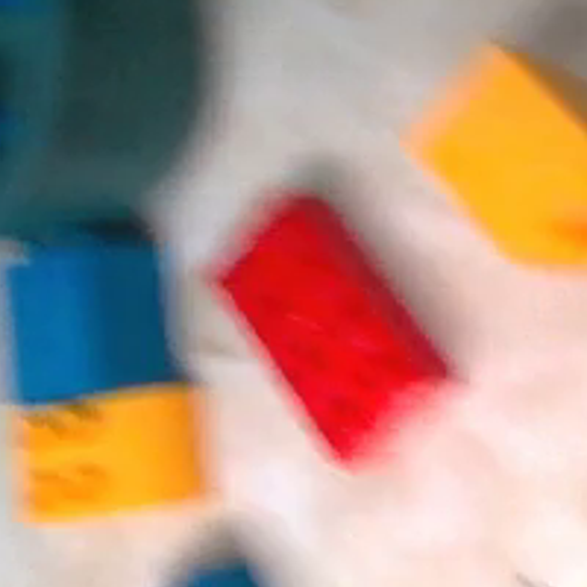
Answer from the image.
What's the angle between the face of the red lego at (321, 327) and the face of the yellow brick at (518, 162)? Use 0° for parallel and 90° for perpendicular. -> 2 deg.
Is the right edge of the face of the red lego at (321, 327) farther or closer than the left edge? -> Closer.
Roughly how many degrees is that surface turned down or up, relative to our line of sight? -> 0 deg.
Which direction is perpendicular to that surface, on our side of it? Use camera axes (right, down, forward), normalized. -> [-0.61, -0.02, -0.79]
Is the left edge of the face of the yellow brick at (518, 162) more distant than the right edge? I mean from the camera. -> Yes.
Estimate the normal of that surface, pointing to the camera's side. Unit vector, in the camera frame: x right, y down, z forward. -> [-0.63, -0.01, -0.78]
